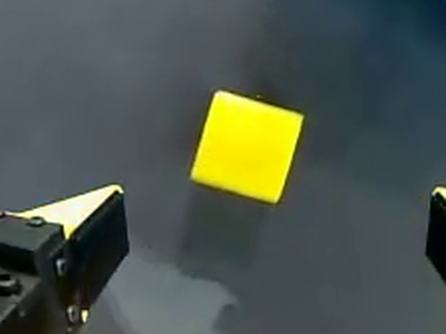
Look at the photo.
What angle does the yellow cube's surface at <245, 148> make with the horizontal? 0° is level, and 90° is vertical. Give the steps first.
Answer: Normal (right, down, forward): [0.00, 0.09, -1.00]
Up: [-0.01, 0.09, -1.00]
Result: 1°
